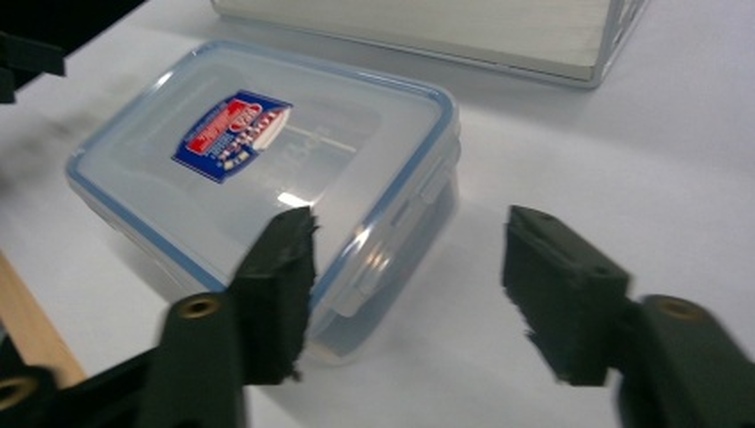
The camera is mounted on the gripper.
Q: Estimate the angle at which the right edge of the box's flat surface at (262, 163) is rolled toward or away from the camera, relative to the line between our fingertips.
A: 14 deg toward the camera.
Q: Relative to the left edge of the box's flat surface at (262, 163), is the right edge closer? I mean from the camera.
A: Yes.
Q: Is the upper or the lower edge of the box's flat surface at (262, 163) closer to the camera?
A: The lower edge.
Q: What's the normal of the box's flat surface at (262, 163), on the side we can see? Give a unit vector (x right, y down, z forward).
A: x=-0.24, y=-0.52, z=-0.82
